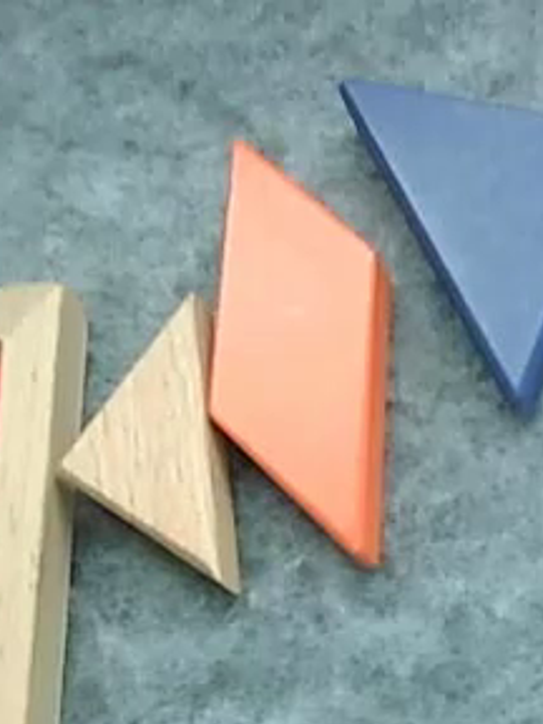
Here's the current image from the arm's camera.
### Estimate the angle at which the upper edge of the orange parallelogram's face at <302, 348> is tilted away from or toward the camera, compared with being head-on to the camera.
Away by 31 deg.

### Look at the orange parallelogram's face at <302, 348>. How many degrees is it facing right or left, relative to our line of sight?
Left by 21 deg.

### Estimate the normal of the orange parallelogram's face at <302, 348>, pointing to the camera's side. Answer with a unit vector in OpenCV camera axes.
[-0.33, -0.48, -0.81]

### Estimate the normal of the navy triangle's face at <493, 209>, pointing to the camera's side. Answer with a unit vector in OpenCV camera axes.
[-0.32, -0.48, -0.82]

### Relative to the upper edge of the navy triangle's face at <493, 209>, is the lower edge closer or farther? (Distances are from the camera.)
Closer.

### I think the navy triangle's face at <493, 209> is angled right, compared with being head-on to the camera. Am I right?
No.

